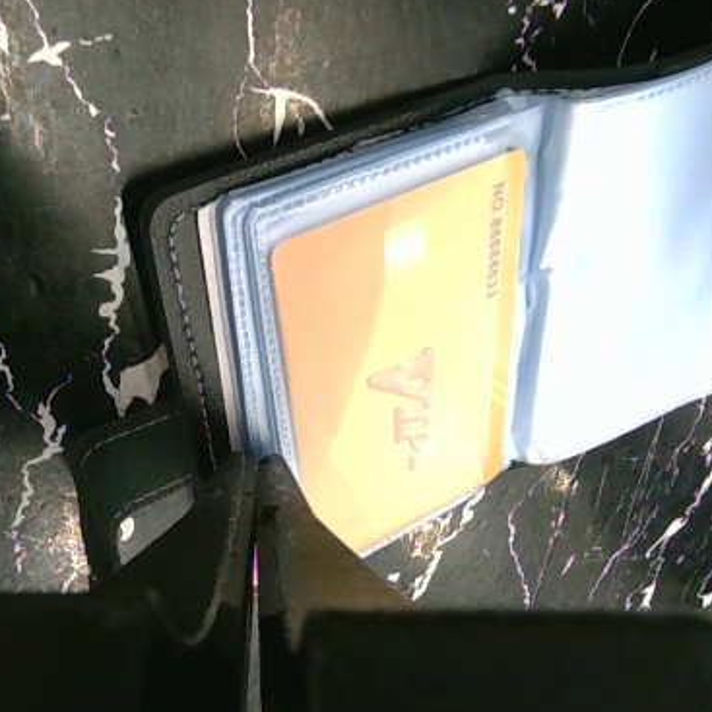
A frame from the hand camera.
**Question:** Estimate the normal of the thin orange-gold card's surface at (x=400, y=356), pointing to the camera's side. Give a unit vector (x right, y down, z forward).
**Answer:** (0.56, 0.44, -0.70)

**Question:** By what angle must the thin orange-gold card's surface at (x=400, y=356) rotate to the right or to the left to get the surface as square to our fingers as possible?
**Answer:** Turn it 30° left.

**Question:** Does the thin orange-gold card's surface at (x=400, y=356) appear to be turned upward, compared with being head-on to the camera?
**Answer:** No.

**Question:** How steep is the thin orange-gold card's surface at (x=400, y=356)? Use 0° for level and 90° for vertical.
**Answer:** 2°.

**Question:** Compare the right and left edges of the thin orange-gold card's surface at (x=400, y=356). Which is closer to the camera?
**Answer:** Left.

